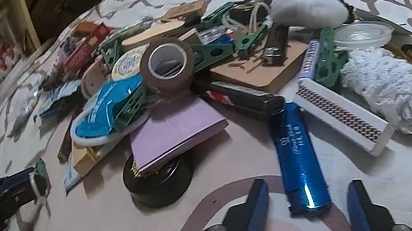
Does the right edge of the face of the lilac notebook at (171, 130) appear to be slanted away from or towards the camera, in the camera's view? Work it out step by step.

Normal (right, down, forward): [-0.32, -0.83, -0.46]
Result: towards

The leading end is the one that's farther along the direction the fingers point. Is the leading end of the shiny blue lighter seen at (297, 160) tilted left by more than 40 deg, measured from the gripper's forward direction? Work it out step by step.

Ends: upper (281, 104); lower (314, 216)
Axis, lower to upper (right, down, forward): [0.04, -0.69, 0.72]
Fingers: [0.41, -0.21, 0.89]
Result: no

